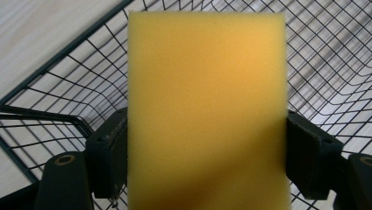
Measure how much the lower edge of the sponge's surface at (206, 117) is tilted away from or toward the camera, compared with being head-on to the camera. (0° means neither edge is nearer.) Away by 5 degrees
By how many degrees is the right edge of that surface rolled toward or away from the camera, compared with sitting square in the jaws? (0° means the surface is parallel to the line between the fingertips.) Away by 3 degrees
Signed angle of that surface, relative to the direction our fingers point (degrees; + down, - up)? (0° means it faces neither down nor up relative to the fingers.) -16
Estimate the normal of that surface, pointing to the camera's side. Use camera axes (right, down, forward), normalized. (0.05, 0.03, -1.00)
